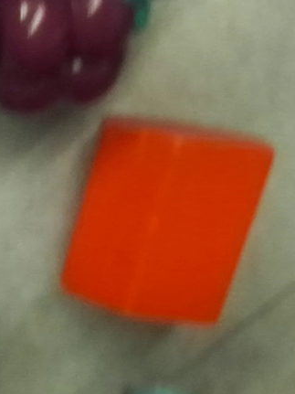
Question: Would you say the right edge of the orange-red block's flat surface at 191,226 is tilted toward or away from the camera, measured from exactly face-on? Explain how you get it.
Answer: Normal (right, down, forward): (0.37, 0.22, -0.90)
Result: Away from the camera

